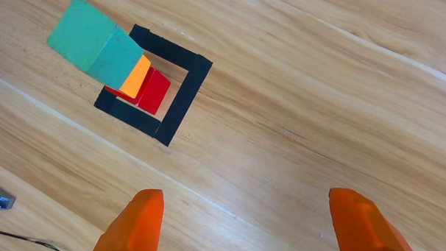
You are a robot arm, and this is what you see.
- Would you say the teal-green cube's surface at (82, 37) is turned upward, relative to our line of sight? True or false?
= True.
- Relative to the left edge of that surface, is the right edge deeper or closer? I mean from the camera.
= Closer.
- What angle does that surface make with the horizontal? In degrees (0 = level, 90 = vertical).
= 2 degrees.
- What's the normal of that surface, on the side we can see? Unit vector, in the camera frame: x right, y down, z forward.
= (-0.16, -0.17, -0.97)
